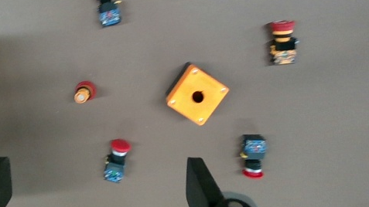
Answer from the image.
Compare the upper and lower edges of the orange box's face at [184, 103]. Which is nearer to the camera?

Upper.

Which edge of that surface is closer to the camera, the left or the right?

Left.

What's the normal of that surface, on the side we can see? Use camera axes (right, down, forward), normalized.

(0.13, 0.30, -0.94)

